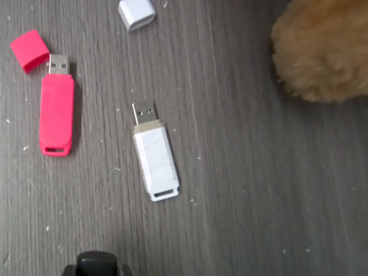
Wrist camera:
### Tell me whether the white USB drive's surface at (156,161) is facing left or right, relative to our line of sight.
Right.

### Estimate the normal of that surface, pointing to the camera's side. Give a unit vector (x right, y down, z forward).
x=0.31, y=-0.11, z=-0.95

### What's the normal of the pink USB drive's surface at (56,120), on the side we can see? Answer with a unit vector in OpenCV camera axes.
x=0.38, y=-0.17, z=-0.91

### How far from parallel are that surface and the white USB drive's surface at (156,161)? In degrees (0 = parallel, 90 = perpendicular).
6°.

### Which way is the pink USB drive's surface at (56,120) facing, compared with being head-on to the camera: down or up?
Up.

